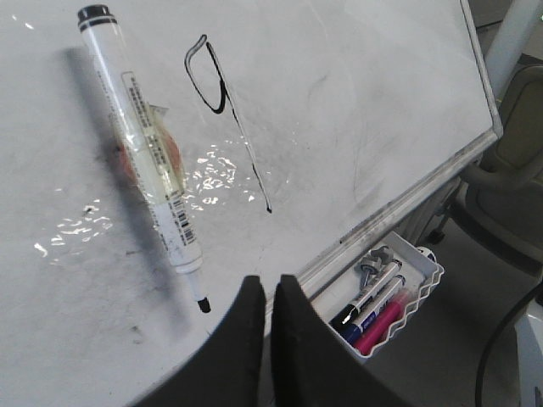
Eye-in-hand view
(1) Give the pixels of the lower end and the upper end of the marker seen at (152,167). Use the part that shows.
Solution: (206,312) and (90,5)
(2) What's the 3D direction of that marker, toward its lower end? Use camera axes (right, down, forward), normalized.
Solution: x=0.31, y=0.93, z=0.19
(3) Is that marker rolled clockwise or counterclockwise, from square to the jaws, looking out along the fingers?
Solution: counterclockwise
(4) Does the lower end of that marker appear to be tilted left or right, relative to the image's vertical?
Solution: right
